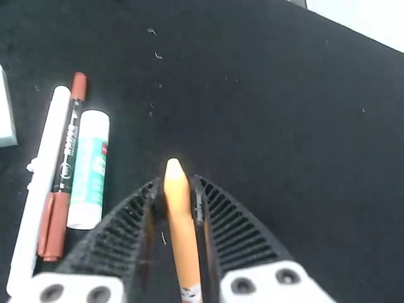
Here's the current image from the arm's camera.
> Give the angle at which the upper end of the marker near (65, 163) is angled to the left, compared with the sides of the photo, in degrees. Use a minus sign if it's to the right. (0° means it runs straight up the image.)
-10
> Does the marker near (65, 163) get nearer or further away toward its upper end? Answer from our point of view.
Further away
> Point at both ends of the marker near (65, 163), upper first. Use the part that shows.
(82, 73) and (48, 261)
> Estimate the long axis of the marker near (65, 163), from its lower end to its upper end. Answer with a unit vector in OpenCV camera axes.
[-0.06, -0.88, 0.46]
